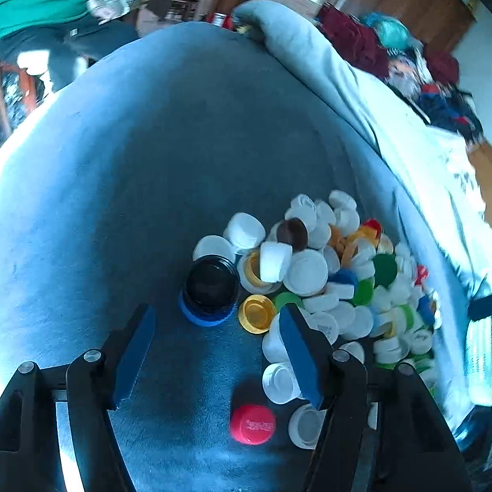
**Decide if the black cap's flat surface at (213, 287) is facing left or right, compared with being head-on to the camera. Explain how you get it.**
Normal (right, down, forward): (0.35, -0.38, -0.86)
Result: Right

